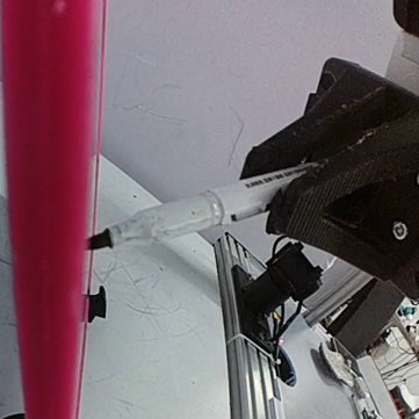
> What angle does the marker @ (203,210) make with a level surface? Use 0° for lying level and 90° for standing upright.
35 deg
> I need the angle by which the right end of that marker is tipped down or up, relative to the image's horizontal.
up by 18 deg
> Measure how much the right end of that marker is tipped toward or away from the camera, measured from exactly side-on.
away from the camera by 37 deg
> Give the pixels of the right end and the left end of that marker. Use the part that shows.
(317,172) and (88,248)
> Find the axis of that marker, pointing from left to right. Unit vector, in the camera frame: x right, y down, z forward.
x=0.79, y=-0.26, z=0.56
